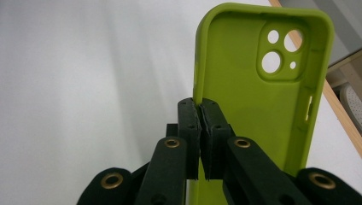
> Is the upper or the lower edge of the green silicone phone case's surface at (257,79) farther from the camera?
the lower edge
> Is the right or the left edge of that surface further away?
the right edge
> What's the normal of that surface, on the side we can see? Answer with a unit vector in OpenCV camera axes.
(0.15, 0.23, -0.96)
